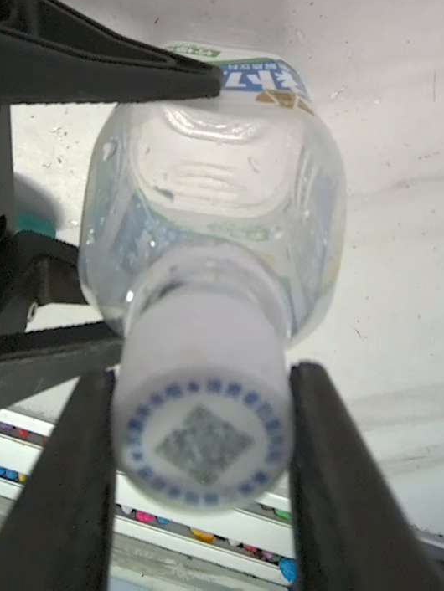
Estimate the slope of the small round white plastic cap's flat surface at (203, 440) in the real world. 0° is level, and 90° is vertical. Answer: 7°.
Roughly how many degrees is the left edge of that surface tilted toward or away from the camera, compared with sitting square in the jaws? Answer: 0°.
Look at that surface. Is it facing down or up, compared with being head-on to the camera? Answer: Down.
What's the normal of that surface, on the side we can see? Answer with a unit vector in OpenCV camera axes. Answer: (0.02, 0.62, -0.79)
